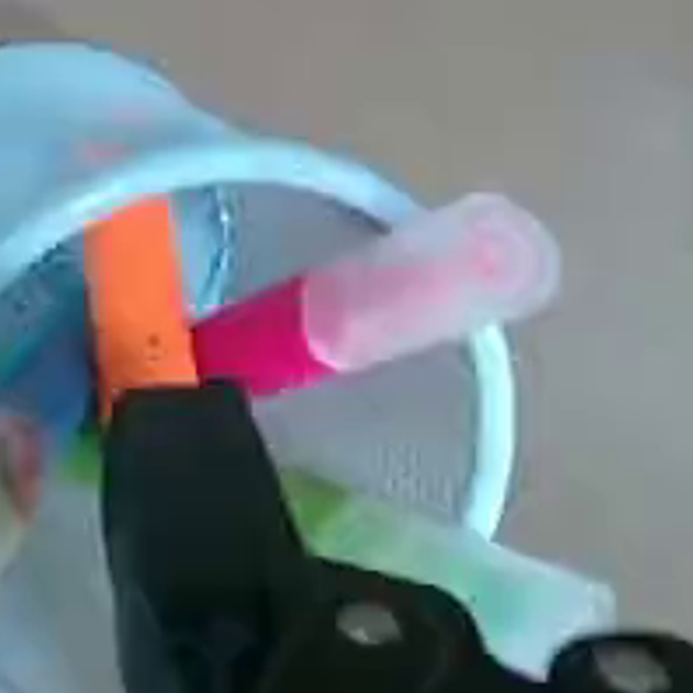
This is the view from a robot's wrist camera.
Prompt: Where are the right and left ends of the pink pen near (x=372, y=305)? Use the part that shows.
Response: (x=546, y=227) and (x=204, y=381)

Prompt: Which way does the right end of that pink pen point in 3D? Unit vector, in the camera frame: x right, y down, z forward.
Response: [0.73, -0.33, -0.60]

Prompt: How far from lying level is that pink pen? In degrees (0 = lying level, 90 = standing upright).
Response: 43 degrees

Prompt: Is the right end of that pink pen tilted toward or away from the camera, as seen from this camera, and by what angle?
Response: toward the camera by 36 degrees

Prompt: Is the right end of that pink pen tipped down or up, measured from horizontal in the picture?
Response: up

